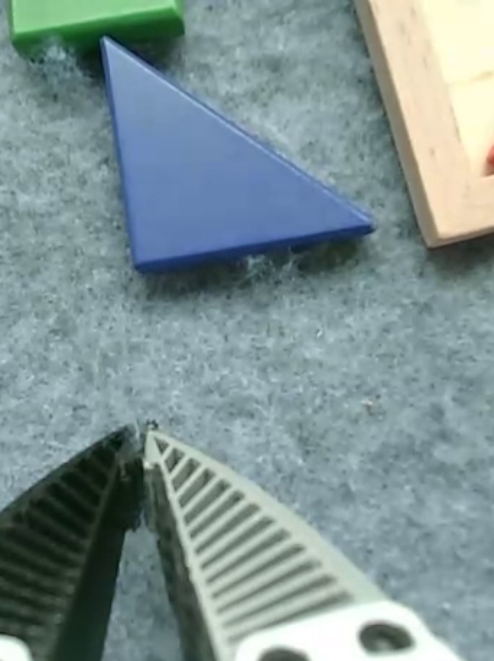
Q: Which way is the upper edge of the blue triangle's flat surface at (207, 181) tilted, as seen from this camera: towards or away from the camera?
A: Away from the camera
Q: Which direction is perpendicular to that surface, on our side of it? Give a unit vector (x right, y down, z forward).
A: x=0.02, y=-0.08, z=-1.00
